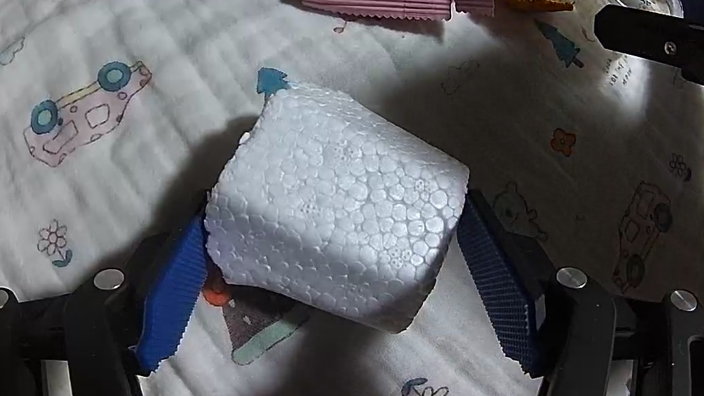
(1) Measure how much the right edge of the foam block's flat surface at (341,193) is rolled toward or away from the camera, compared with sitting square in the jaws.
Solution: Away by 10°
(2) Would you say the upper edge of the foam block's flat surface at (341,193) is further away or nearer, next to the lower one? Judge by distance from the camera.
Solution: Further away
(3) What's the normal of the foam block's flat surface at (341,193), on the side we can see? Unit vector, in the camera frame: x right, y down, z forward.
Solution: [0.22, -0.32, -0.92]
